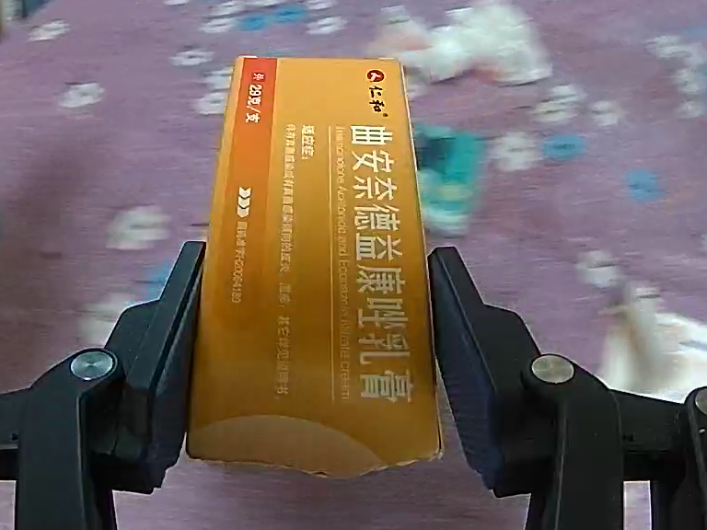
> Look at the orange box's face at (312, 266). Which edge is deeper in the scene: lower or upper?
Upper
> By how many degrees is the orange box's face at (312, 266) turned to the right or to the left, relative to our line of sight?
Right by 4 degrees
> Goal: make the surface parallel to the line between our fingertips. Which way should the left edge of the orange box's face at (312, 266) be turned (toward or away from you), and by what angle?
Turn it away from me by 3 degrees
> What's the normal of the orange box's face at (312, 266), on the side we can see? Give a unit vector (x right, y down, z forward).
(0.11, -0.48, -0.87)
